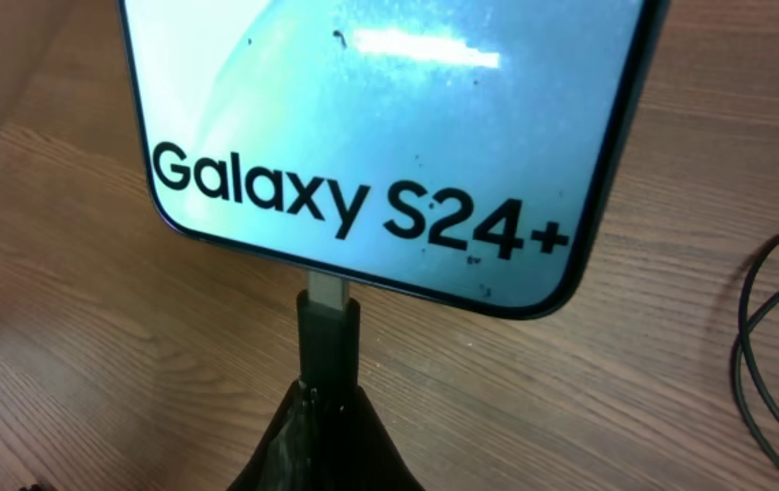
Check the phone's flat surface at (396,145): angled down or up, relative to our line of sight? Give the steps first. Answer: Normal (right, down, forward): x=-0.24, y=0.37, z=-0.89
Result: down
